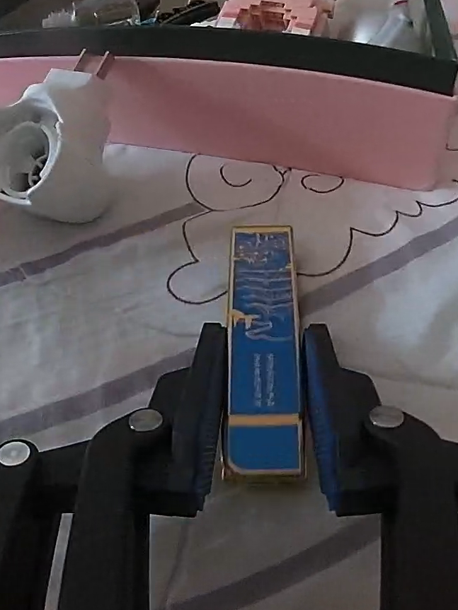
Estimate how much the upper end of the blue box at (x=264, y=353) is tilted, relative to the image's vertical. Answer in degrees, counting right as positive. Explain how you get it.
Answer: Ends: upper (x=264, y=227); lower (x=263, y=478)
Result: 0
